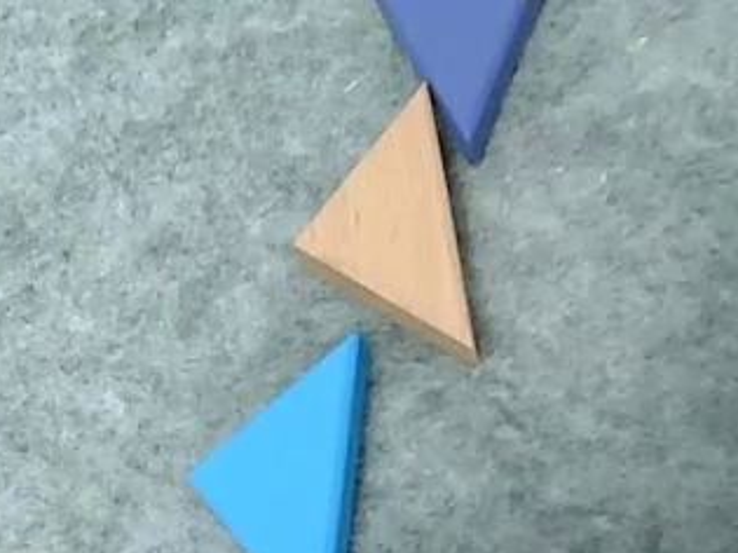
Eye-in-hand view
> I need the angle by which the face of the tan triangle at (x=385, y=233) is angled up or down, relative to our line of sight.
29° up
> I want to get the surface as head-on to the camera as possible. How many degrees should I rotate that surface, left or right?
Turn it 19° right
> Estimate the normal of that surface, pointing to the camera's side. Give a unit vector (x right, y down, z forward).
[-0.30, -0.43, -0.85]
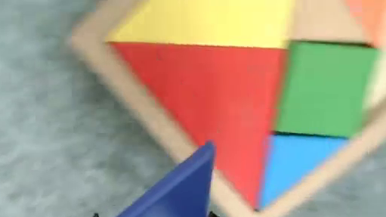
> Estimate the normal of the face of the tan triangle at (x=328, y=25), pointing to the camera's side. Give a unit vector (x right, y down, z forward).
[0.14, 0.08, -0.99]
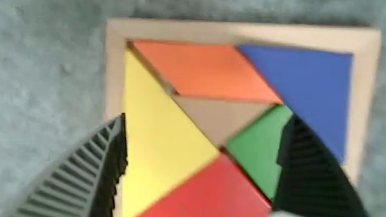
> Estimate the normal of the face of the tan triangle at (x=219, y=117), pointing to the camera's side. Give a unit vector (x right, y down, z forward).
[-0.11, 0.26, -0.96]
